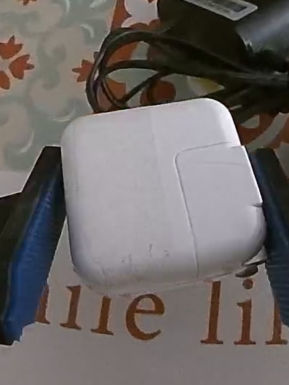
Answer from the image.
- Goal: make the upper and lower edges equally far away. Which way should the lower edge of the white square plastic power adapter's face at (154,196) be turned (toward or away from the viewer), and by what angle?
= Turn it 20° away from the viewer.
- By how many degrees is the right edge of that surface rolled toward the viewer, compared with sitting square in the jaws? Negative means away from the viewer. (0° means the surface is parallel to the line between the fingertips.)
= 2
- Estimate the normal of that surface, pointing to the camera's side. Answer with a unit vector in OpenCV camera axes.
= [-0.04, -0.34, -0.94]
